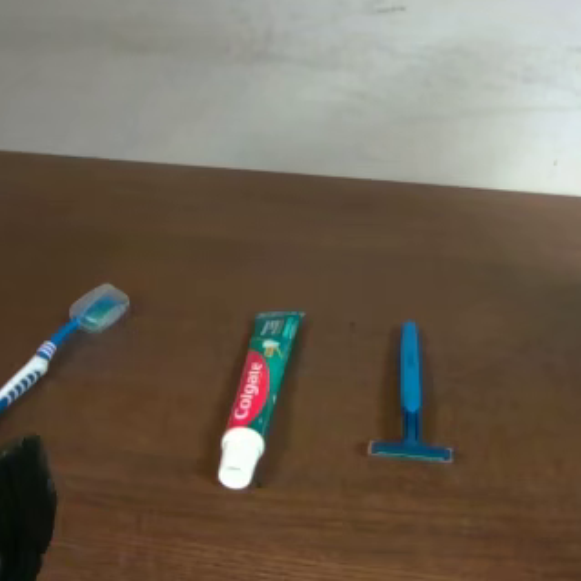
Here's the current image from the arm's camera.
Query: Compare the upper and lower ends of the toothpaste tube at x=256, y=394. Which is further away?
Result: Upper
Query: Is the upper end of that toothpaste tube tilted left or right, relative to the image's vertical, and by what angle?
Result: Right by 15 degrees
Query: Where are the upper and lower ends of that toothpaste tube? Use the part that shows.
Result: x=280, y=307 and x=230, y=488
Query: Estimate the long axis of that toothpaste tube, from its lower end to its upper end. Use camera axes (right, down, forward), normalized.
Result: x=0.14, y=-0.52, z=0.85
